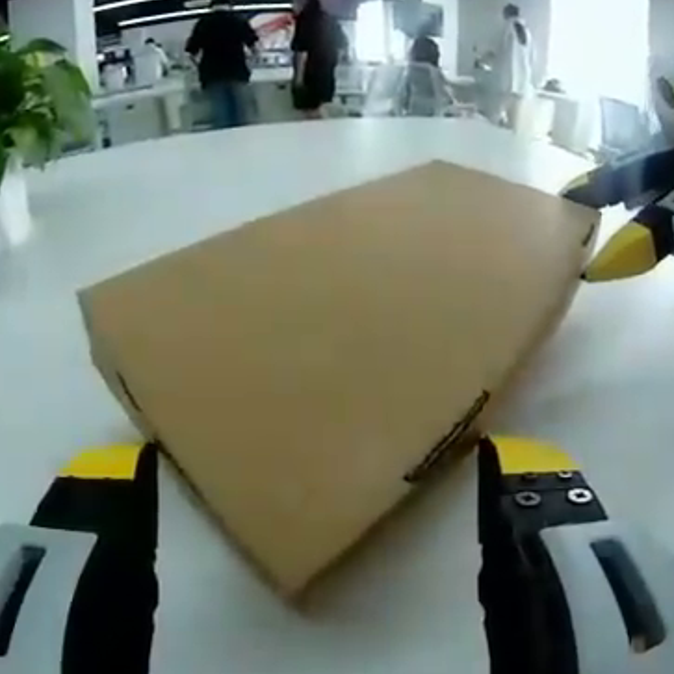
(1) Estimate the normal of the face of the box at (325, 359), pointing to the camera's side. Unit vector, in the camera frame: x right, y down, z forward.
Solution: x=0.02, y=-0.74, z=-0.67
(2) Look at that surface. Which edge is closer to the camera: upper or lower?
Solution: lower
